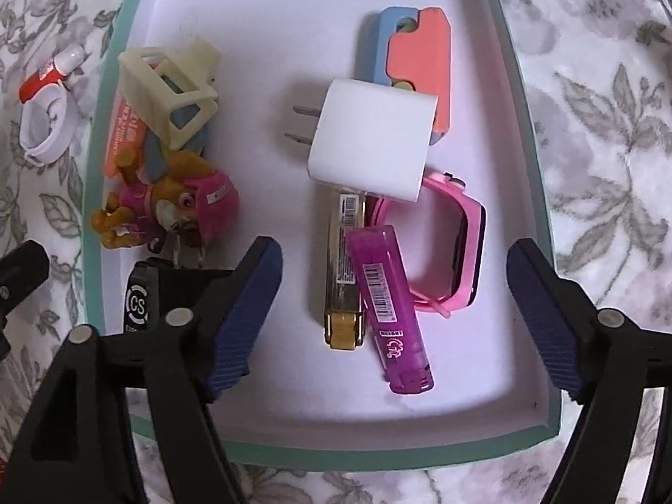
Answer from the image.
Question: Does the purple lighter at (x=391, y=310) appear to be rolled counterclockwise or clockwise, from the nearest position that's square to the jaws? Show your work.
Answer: Ends: upper (x=367, y=226); lower (x=415, y=394)
Axis, lower to upper (right, down, forward): x=-0.26, y=-0.93, z=-0.26
Fingers: x=0.13, y=-0.53, z=0.84
Result: counterclockwise

